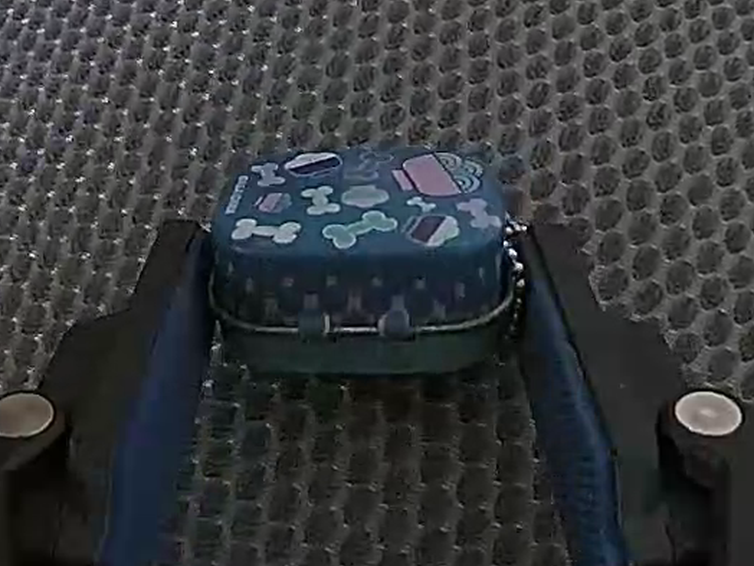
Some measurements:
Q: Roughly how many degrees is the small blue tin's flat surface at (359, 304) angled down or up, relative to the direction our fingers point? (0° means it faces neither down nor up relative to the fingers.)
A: Down by 1 degree.
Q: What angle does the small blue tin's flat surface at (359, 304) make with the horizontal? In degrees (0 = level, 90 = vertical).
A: 58 degrees.
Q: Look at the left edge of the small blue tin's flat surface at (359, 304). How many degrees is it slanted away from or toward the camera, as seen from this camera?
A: Away from the camera by 4 degrees.
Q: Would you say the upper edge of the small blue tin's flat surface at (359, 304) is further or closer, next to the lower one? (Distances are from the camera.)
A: Closer.
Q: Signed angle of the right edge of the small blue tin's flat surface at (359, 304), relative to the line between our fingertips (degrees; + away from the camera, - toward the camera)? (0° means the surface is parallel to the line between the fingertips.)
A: -4
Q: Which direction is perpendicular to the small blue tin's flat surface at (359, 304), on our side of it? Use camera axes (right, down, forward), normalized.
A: (-0.04, 0.56, -0.83)
